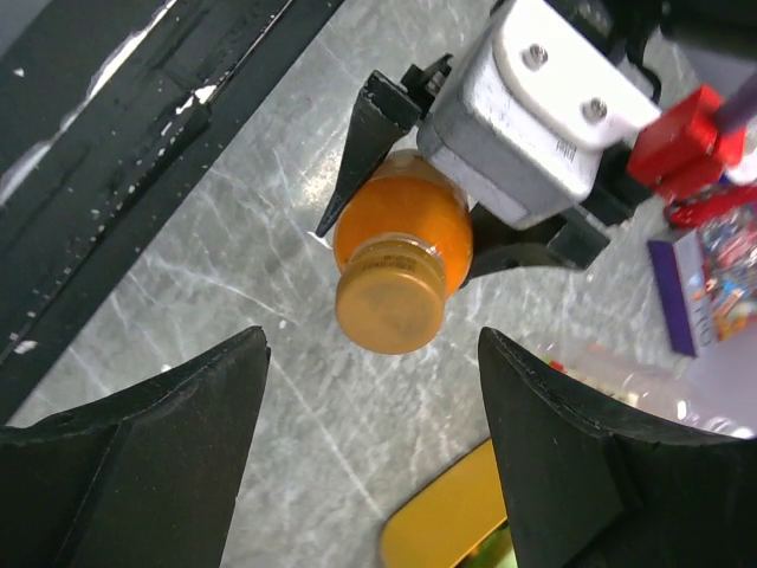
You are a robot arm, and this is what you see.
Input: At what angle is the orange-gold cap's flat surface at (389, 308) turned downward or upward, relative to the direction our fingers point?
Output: upward by 15°
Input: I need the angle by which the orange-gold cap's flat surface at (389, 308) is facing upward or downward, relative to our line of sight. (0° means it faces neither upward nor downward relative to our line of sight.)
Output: downward by 38°
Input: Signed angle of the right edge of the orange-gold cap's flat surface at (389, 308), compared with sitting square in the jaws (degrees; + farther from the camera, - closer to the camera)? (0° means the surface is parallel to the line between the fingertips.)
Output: -5
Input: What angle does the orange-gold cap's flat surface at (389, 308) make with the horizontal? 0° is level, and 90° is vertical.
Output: 40°
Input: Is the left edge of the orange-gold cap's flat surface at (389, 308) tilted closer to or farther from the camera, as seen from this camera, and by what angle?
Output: farther from the camera by 7°
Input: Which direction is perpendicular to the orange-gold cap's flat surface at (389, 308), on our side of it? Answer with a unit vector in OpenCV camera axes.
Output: x=-0.12, y=0.57, z=-0.81
